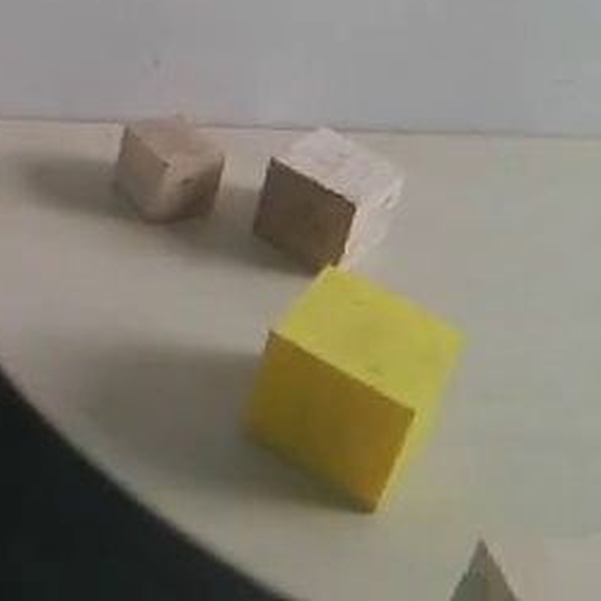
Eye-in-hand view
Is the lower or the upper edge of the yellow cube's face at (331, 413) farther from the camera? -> lower
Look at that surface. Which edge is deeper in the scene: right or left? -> left
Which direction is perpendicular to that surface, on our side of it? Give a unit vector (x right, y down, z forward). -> (-0.44, 0.50, -0.75)
